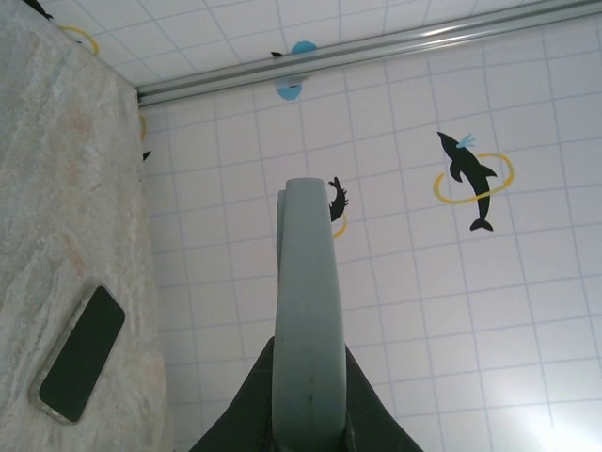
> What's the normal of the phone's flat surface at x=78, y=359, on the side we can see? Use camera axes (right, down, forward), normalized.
(0.98, -0.14, -0.14)
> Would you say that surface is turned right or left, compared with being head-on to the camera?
Right
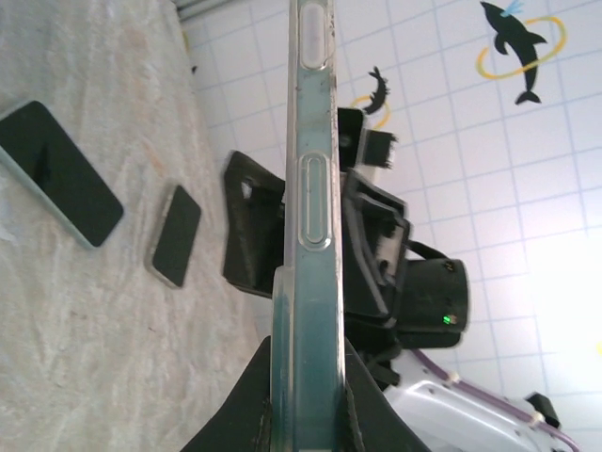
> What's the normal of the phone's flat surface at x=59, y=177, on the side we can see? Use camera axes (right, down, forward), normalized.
(0.94, -0.18, -0.29)
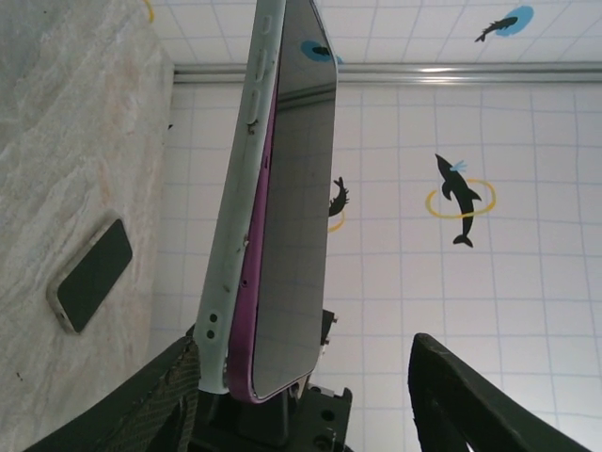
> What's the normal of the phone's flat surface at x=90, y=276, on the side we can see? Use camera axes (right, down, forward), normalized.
(1.00, 0.01, -0.06)
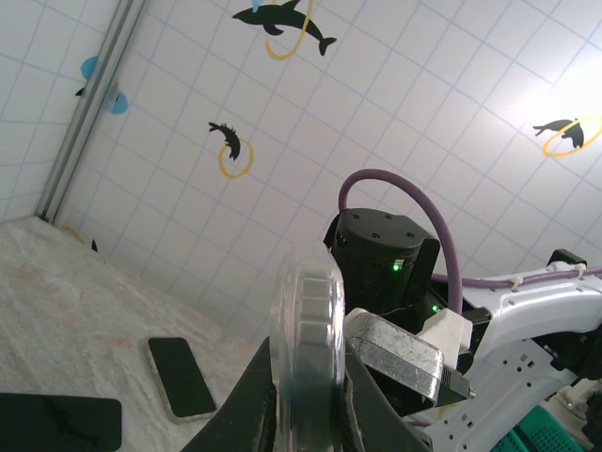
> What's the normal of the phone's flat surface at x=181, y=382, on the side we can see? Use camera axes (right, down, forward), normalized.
(0.51, -0.82, -0.26)
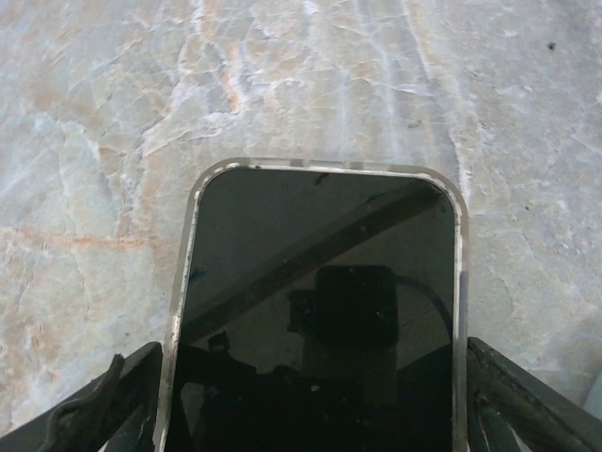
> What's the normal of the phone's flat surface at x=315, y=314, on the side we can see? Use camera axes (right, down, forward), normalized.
(-0.11, -0.21, -0.97)
